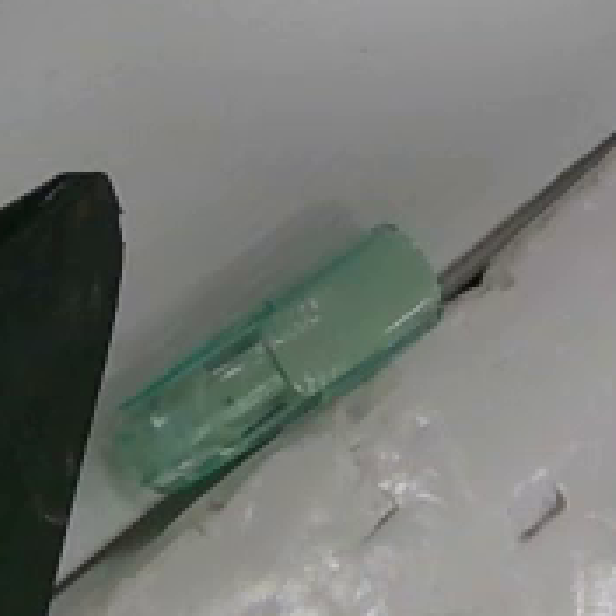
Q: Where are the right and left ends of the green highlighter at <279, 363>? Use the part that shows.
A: <428, 261> and <122, 471>
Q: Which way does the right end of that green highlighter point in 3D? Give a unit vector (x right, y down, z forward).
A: x=0.72, y=-0.47, z=0.51
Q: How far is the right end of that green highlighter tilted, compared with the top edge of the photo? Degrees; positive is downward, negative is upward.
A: -34
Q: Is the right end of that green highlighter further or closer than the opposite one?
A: Further
